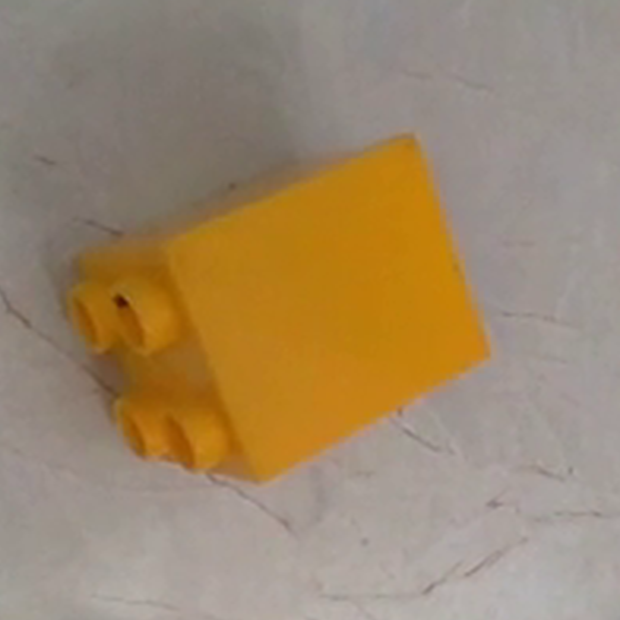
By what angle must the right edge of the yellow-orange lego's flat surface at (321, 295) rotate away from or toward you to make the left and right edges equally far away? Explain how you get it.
Normal (right, down, forward): (0.48, -0.02, -0.88)
Result: Turn it toward me by 29 degrees
